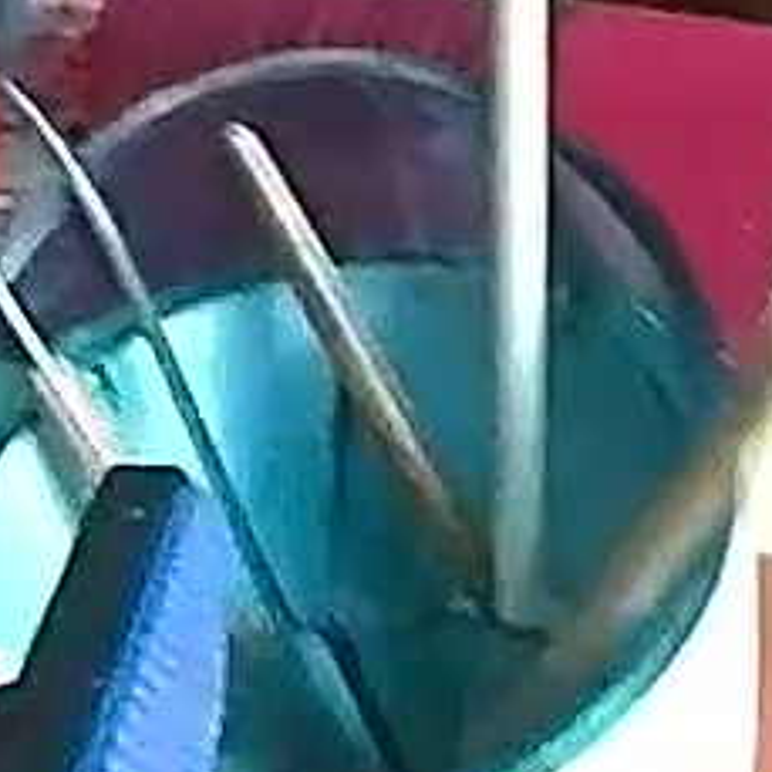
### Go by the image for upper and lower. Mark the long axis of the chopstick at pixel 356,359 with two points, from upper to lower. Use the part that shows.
234,121 and 482,595

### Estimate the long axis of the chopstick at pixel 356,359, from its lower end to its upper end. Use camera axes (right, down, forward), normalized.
x=-0.46, y=-0.88, z=-0.15

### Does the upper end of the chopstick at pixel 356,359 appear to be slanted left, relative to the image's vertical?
yes

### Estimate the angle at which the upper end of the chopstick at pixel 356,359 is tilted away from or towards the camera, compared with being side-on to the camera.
towards the camera by 8 degrees

